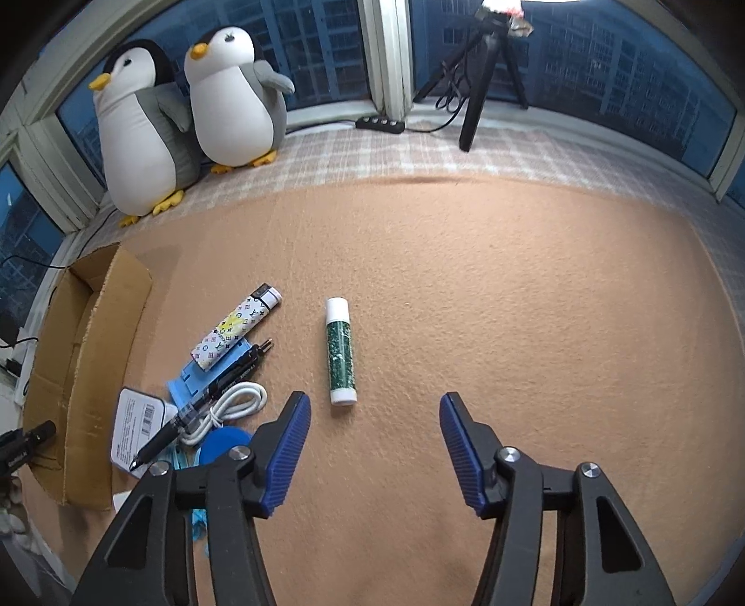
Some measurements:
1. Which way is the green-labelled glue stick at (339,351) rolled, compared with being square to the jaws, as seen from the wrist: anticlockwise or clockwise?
anticlockwise
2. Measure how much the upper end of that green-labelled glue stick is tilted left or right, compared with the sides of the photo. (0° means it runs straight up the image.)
4 deg left
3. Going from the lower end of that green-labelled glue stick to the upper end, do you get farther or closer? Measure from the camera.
farther
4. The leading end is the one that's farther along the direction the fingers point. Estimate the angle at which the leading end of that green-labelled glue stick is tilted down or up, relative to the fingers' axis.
48 deg up
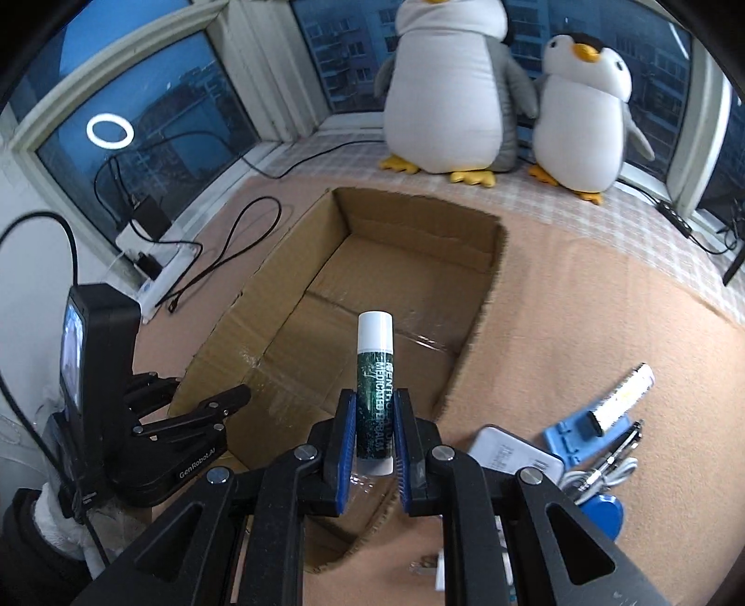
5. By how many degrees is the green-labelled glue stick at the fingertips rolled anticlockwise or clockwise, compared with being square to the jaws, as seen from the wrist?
1 deg clockwise
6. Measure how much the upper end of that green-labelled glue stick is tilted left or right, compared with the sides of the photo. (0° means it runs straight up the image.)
1 deg right
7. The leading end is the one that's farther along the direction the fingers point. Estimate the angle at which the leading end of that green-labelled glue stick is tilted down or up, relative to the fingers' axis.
55 deg up
